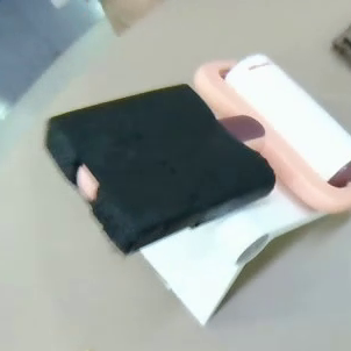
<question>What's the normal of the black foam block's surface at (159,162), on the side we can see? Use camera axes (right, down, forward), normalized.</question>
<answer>x=0.25, y=-0.69, z=-0.68</answer>
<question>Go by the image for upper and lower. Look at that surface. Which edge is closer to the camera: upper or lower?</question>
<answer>The lower edge</answer>
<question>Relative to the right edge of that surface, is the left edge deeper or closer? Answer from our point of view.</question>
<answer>Closer</answer>
